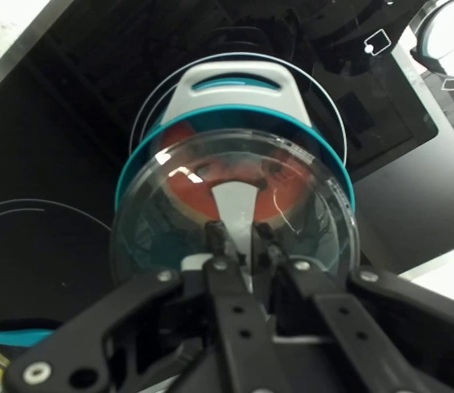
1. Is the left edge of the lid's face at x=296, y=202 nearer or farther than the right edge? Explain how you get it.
Normal (right, down, forward): [0.10, 0.22, -0.97]
Result: nearer
